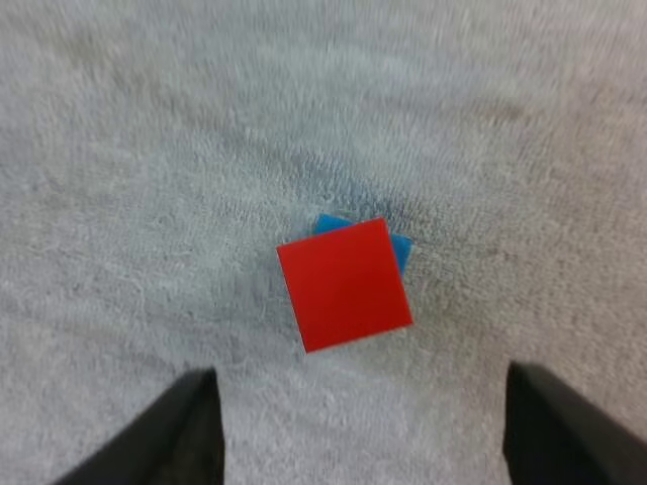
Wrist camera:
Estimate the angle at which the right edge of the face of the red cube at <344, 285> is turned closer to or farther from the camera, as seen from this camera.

Farther from the camera by 2°

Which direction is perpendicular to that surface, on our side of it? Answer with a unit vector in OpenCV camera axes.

(0.01, 0.05, -1.00)

